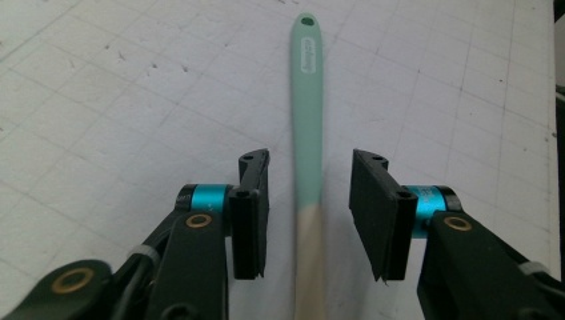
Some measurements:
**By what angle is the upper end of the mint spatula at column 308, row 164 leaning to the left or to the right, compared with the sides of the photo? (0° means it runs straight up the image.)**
1 deg to the left

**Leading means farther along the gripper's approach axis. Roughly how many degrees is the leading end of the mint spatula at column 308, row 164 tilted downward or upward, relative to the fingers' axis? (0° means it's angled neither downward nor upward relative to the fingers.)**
48 deg upward

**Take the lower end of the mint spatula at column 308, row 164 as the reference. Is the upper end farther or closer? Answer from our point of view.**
farther

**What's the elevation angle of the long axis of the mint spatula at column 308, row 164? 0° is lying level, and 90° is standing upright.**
2 deg

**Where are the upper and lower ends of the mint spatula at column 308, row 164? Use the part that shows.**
column 306, row 12 and column 309, row 319

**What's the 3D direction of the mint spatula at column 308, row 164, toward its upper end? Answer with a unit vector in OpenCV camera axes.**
x=0.03, y=-0.91, z=0.42

